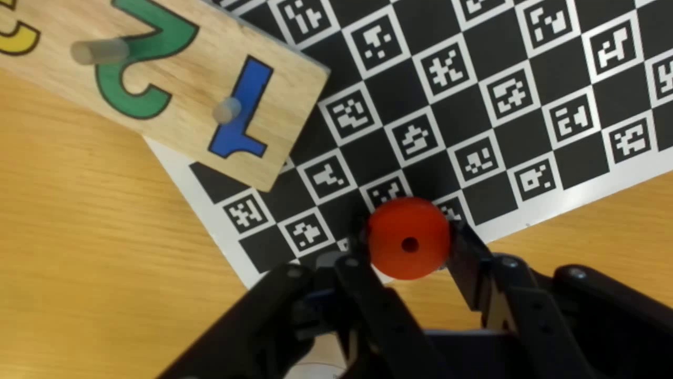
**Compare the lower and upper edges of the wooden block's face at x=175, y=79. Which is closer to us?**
upper

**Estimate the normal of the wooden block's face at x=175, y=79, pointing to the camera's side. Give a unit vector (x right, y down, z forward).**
x=-0.02, y=0.41, z=-0.91

